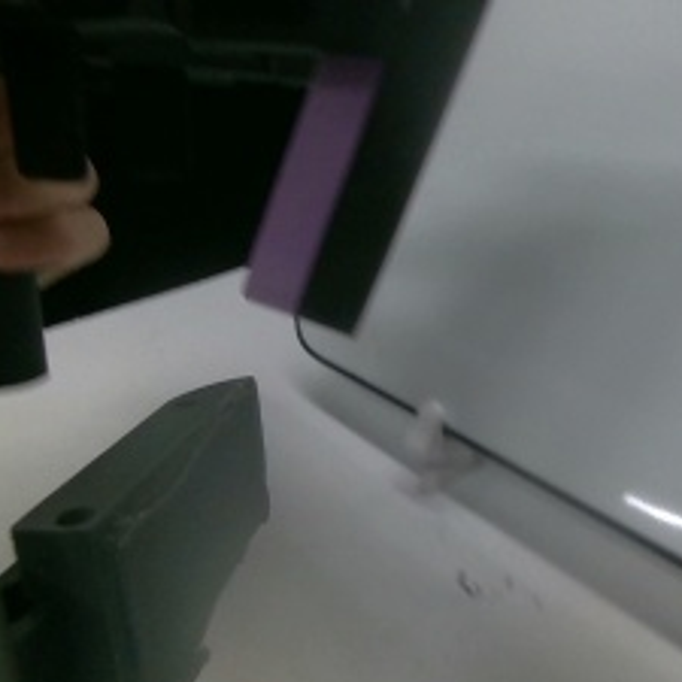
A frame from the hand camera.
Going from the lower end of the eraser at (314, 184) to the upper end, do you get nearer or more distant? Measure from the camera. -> nearer
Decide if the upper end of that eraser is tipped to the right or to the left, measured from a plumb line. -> right
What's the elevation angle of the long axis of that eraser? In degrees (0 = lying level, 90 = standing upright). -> 60 degrees
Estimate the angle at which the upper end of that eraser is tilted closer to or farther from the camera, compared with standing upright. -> 0 degrees
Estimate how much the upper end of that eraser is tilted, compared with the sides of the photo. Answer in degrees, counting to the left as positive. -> -19
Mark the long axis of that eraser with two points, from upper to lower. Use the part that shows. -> (358, 53) and (273, 308)
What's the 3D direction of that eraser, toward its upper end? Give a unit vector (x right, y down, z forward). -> [0.32, -0.87, -0.37]
